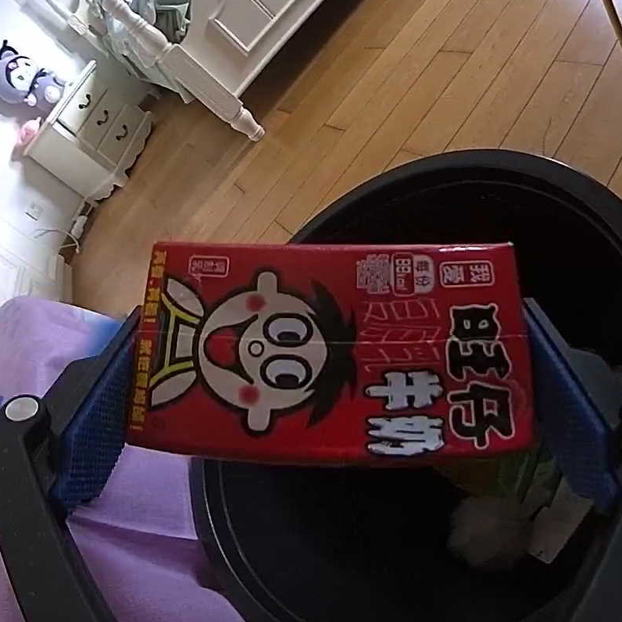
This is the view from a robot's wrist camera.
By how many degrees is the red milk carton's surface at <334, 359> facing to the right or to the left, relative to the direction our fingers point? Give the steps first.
Normal (right, down, forward): [-0.07, -0.26, -0.96]
Fingers: [0.04, -0.50, 0.86]
Result: 2 degrees to the left
